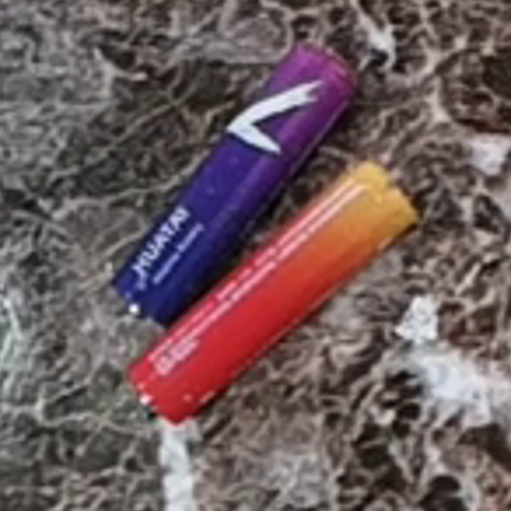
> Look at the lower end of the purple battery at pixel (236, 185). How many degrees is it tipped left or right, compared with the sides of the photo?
36 degrees left.
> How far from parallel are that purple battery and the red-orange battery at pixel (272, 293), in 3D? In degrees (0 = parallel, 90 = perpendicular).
11 degrees.
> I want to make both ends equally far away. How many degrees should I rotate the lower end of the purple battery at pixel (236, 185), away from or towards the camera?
Turn it 5 degrees away from the camera.
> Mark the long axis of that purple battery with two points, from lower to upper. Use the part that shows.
(141, 314) and (331, 56)
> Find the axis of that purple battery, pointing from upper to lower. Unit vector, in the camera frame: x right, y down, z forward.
x=-0.60, y=0.80, z=-0.05
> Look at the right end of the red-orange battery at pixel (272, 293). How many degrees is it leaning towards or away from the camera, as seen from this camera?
0 degrees.
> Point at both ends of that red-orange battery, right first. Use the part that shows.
(395, 183) and (149, 403)
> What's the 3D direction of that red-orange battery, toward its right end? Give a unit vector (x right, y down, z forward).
x=0.74, y=-0.68, z=0.01
